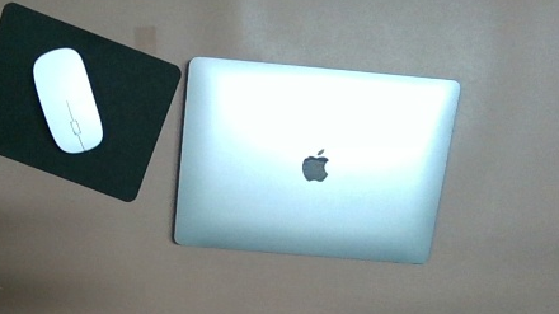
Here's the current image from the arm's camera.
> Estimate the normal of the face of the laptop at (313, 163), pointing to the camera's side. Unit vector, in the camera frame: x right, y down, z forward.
x=0.23, y=0.05, z=-0.97
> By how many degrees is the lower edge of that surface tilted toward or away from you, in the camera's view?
away by 4 deg
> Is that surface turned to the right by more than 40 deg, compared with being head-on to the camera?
no
